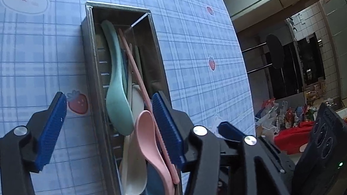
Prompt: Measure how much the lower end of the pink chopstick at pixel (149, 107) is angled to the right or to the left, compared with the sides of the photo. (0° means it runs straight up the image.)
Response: 20° right

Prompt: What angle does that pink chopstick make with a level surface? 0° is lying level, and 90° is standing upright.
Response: 9°

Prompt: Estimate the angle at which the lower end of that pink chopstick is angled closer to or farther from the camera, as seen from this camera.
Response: 1° closer

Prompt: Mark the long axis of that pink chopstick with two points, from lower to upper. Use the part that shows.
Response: (175, 185) and (119, 28)

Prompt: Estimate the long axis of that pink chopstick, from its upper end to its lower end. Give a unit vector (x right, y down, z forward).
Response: [0.37, 0.93, -0.02]

